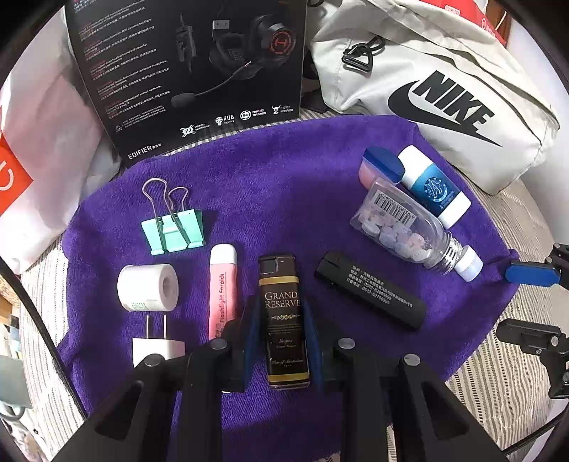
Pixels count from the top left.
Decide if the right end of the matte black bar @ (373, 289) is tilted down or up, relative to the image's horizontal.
Down
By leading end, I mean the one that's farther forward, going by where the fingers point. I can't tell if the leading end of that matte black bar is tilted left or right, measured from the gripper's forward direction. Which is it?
Left
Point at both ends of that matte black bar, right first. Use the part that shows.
(425, 318) and (320, 260)
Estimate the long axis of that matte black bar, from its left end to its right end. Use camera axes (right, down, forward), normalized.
[0.86, 0.46, -0.22]
